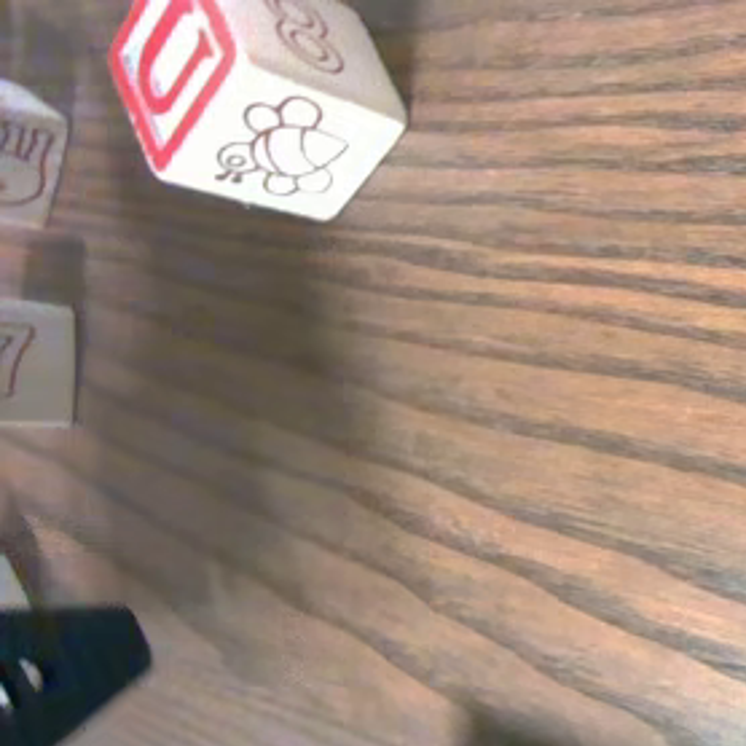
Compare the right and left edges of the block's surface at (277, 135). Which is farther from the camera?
the right edge
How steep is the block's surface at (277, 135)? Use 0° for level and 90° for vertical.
88 degrees
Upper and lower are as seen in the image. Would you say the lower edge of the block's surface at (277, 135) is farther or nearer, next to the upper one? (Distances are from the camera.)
farther
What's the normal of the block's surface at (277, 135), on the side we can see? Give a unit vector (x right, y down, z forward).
[0.27, 0.80, -0.54]
